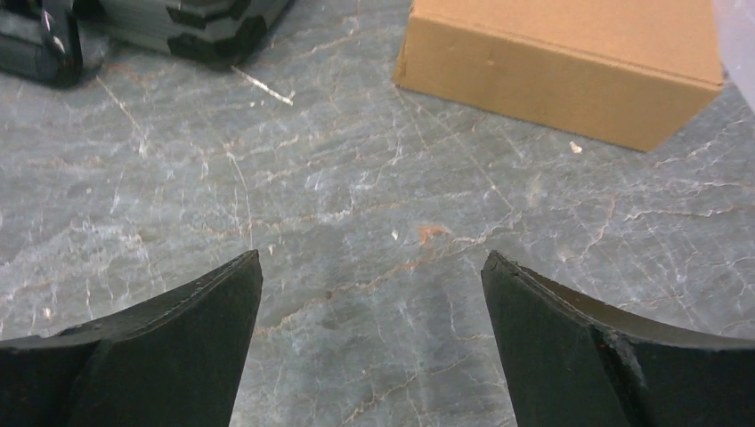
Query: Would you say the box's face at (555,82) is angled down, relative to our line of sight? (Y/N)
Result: Y
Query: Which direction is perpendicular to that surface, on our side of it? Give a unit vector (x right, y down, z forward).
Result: (-0.29, 0.85, -0.43)
